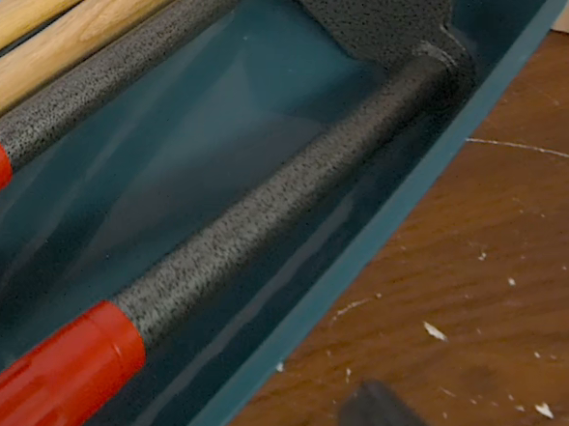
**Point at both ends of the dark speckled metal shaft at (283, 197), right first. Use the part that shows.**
(448, 58) and (129, 327)

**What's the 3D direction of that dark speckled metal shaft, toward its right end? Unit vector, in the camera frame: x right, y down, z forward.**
(0.56, -0.48, 0.67)

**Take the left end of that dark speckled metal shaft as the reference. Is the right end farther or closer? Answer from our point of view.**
farther

